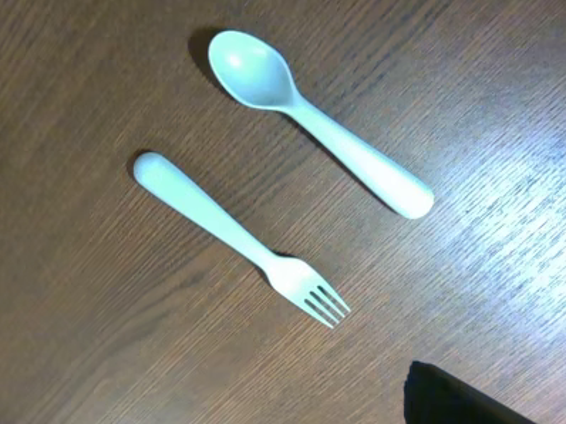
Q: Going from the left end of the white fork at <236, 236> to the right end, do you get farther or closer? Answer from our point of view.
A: Farther
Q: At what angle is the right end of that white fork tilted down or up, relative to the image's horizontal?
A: Down by 37 degrees
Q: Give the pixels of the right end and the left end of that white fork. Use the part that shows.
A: <344, 318> and <136, 160>
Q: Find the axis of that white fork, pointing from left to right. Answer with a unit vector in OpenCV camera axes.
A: (0.75, 0.60, 0.29)
